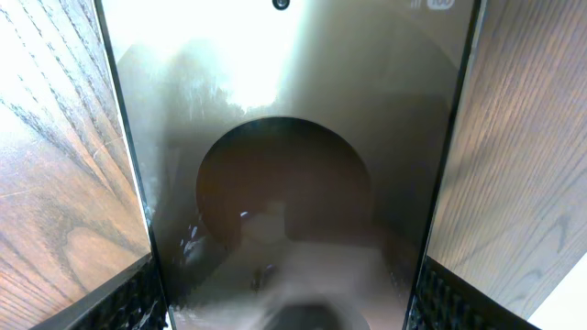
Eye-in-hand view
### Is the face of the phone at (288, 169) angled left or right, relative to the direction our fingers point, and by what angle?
2 deg left

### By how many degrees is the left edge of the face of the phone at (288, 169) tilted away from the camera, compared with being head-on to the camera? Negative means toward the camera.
4

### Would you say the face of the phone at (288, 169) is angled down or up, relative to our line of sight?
down

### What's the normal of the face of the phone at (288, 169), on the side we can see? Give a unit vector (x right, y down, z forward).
[-0.04, 0.35, -0.94]

